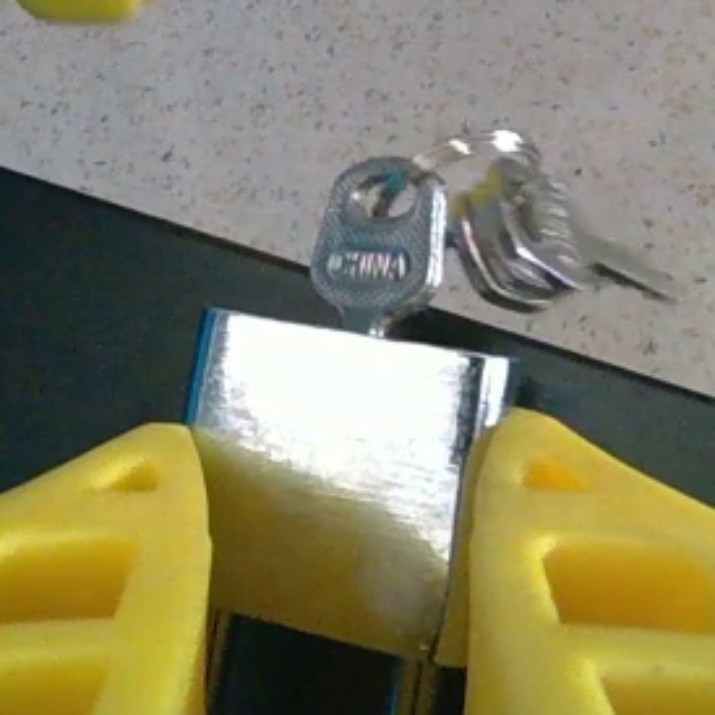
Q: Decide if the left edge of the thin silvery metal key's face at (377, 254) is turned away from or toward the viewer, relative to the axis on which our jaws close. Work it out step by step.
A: Normal (right, down, forward): (-0.31, -0.14, -0.94)
Line between the fingertips: (1.00, 0.00, 0.01)
Result: Away
